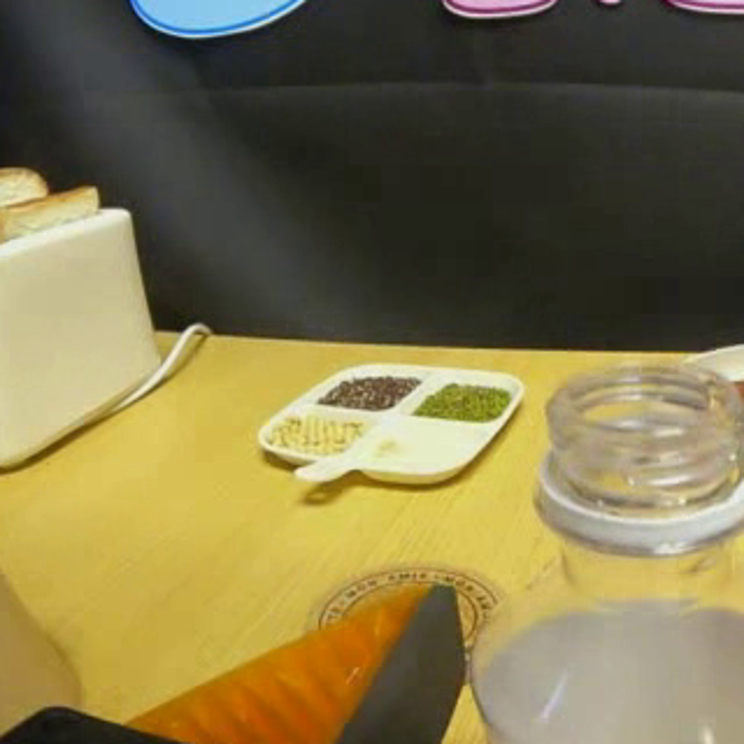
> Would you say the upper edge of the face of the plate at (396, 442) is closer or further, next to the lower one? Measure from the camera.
Further
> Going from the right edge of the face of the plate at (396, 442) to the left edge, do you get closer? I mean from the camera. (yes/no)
No
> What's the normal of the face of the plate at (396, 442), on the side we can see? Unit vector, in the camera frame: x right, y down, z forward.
(-0.14, -0.91, -0.38)
